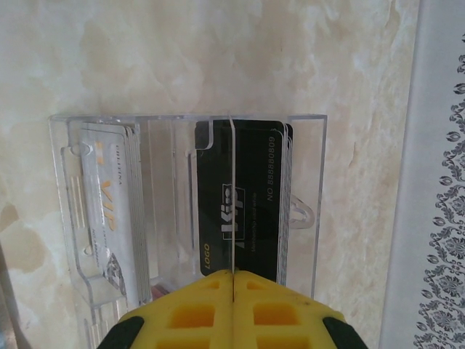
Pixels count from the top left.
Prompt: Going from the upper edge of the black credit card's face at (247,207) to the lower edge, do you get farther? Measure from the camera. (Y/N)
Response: Y

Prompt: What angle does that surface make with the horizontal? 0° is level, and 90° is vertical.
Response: 69 deg.

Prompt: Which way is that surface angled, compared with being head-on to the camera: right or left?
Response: Left.

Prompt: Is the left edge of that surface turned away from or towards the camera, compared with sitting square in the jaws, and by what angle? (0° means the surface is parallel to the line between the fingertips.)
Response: Away by 35 deg.

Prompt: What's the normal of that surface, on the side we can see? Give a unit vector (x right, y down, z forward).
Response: x=-0.56, y=0.17, z=-0.81

